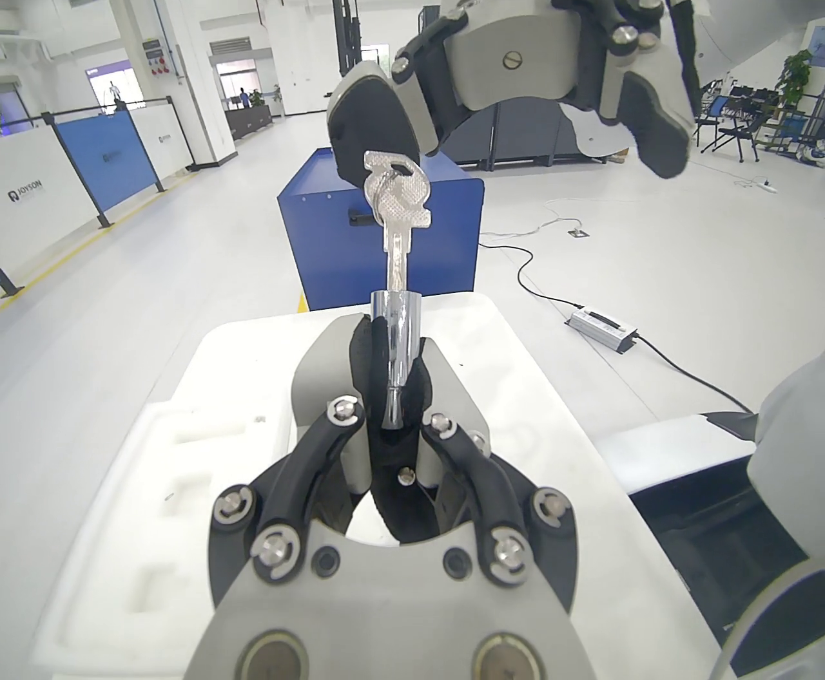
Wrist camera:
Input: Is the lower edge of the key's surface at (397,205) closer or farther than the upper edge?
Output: closer
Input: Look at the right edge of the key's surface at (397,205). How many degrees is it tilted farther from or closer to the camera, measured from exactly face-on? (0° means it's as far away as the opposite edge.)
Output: farther by 3 degrees
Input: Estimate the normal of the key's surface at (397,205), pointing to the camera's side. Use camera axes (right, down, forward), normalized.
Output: [0.10, -0.13, -0.99]
